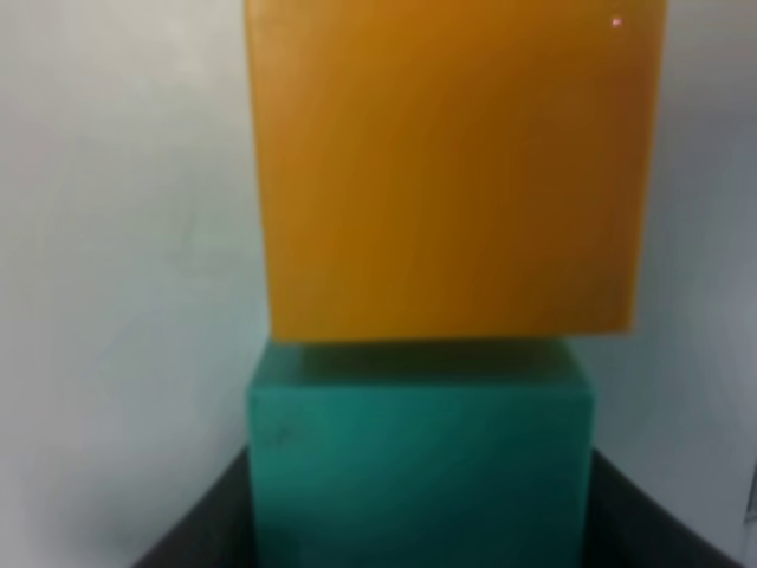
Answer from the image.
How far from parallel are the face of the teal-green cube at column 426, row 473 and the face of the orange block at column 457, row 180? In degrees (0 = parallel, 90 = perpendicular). 6°.
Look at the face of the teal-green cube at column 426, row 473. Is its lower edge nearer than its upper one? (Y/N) N
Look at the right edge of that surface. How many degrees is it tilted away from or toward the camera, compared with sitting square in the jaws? Toward by 1°.
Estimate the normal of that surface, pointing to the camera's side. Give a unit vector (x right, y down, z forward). (0.01, 0.28, -0.96)
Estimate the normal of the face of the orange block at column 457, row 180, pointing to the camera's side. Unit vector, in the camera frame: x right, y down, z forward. (0.00, 0.37, -0.93)
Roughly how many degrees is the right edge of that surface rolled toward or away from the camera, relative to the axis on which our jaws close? Toward by 1°.
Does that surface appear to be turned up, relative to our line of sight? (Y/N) N
